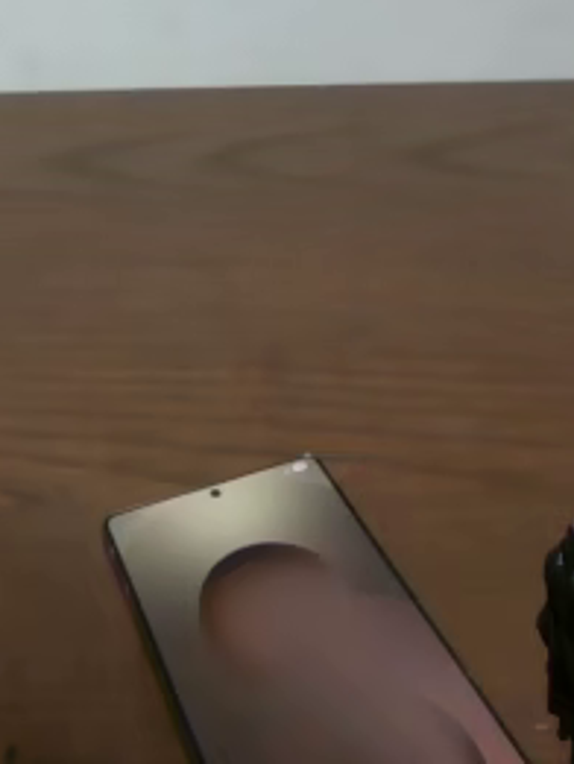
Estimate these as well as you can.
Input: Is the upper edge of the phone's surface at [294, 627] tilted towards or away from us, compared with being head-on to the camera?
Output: away
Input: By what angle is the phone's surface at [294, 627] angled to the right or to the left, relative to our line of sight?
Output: 4° right
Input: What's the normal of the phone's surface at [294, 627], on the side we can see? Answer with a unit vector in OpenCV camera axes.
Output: [0.04, -0.74, -0.67]
